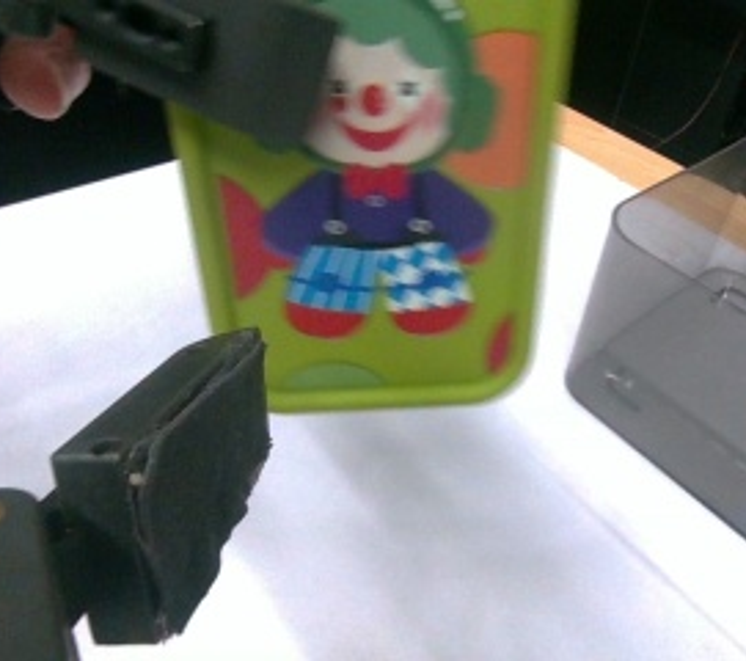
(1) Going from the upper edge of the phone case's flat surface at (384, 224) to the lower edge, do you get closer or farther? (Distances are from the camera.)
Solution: Farther
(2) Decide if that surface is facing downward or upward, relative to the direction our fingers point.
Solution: Down
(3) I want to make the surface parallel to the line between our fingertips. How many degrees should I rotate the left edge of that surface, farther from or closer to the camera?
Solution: Turn it farther from the camera by 6°
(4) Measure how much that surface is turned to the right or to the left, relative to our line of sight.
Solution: Right by 1°
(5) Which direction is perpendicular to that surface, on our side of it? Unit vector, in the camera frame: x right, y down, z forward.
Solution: x=0.00, y=0.47, z=-0.88
